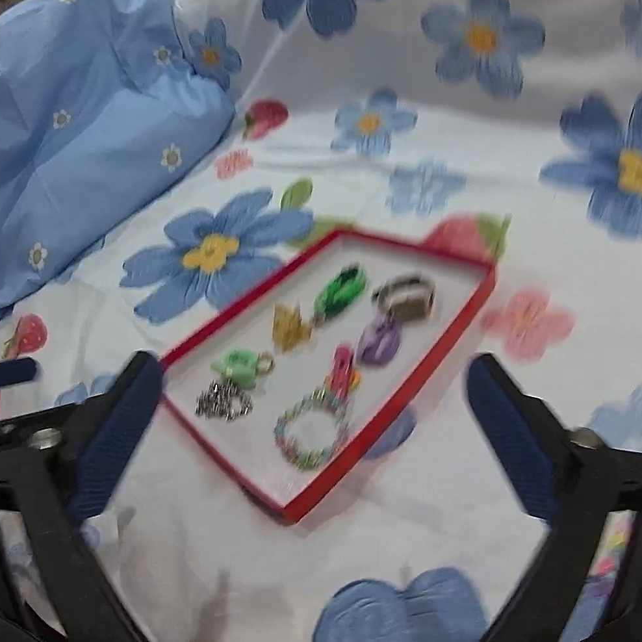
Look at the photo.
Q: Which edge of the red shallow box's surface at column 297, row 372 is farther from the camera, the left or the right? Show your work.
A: Normal (right, down, forward): [-0.24, -0.72, -0.65]
Result: The left edge
